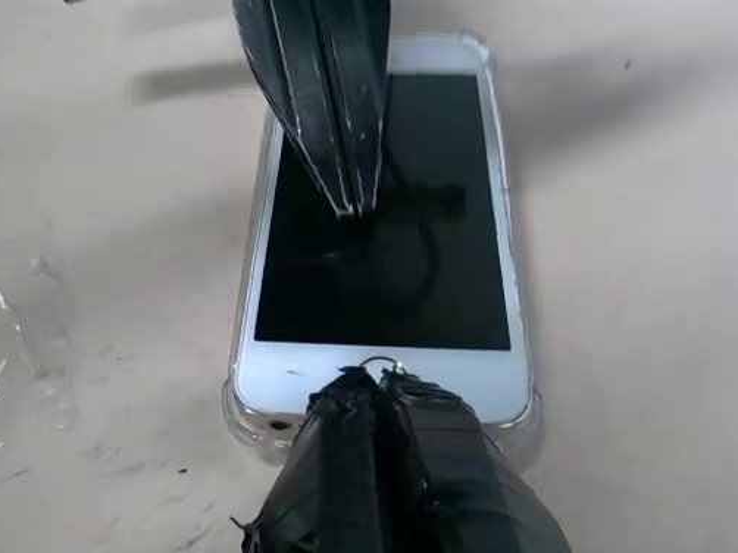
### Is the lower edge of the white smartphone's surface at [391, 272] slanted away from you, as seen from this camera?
no

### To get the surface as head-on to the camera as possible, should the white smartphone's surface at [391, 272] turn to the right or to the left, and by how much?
turn it 4° left

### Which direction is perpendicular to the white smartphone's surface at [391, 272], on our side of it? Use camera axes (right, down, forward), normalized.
x=0.02, y=-0.56, z=-0.82

